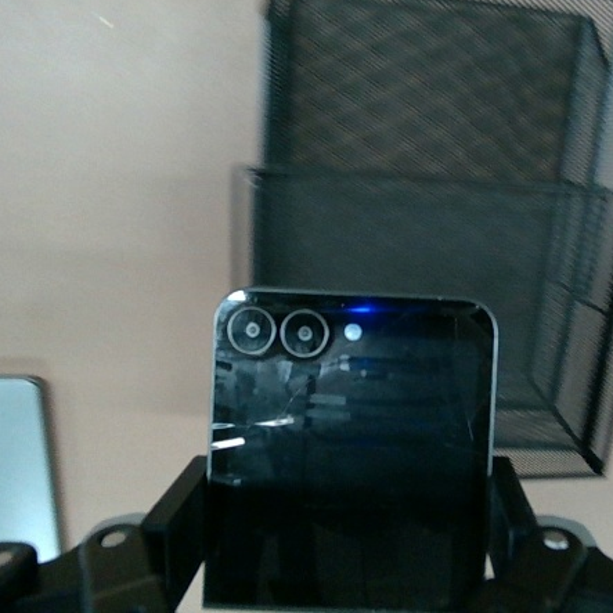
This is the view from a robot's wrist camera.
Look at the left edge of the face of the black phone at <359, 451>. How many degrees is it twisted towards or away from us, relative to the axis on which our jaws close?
1 deg away from us
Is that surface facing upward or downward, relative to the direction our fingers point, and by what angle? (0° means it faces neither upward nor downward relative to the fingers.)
7 deg upward
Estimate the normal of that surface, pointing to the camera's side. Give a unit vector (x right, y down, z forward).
(-0.17, 0.03, -0.99)
